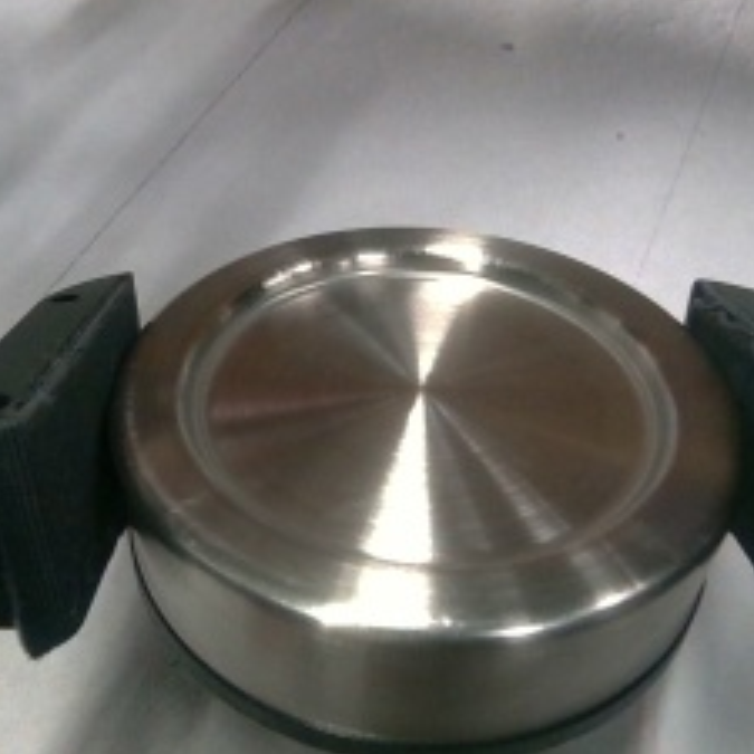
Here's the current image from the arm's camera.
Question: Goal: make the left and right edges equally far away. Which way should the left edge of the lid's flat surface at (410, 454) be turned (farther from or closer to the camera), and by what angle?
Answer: Turn it 6 degrees farther from the camera.

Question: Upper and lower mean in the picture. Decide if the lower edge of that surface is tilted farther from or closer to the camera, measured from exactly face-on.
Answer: Closer to the camera.

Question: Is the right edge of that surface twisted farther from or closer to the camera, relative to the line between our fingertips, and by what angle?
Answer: 2 degrees farther from the camera.

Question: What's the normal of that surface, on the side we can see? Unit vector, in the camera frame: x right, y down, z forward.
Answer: (0.05, -0.71, -0.71)

